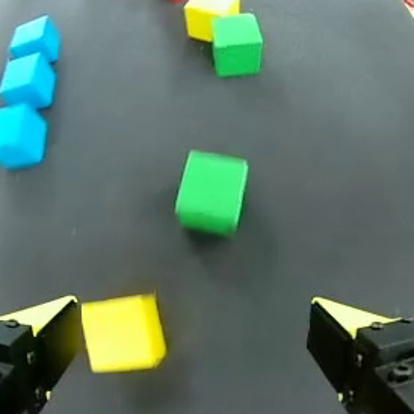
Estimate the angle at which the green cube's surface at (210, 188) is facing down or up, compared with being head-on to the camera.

20 deg up

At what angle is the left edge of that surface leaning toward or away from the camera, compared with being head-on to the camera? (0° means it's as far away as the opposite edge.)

2 deg away from the camera

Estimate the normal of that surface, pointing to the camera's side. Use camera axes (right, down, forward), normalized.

[-0.04, -0.29, -0.96]

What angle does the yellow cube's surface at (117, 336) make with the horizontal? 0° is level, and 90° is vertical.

2 deg

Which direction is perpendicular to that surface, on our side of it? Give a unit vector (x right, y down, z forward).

[-0.03, -0.32, -0.95]

